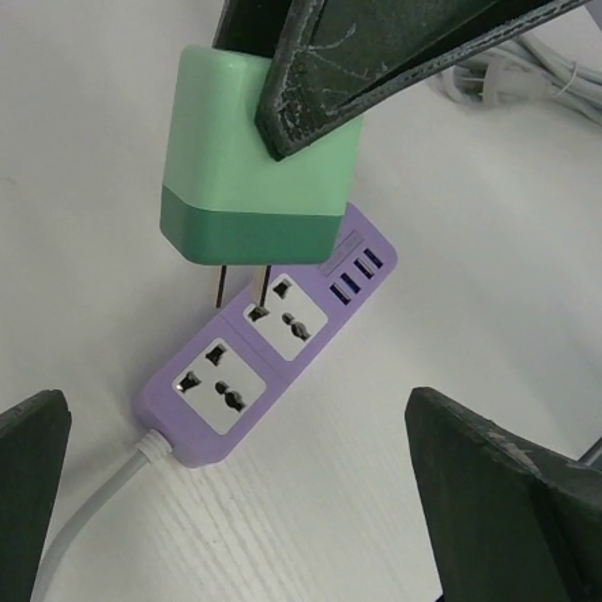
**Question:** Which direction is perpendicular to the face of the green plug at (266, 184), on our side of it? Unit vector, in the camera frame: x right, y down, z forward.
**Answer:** [0.44, 0.40, -0.81]

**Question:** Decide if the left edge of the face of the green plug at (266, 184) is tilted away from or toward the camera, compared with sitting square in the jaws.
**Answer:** Toward

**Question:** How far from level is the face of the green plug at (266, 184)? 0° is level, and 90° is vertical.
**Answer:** 41°

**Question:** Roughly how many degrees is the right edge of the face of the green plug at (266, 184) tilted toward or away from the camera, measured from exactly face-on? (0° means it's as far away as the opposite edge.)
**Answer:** Away by 24°

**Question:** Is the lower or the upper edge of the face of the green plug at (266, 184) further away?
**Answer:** Lower

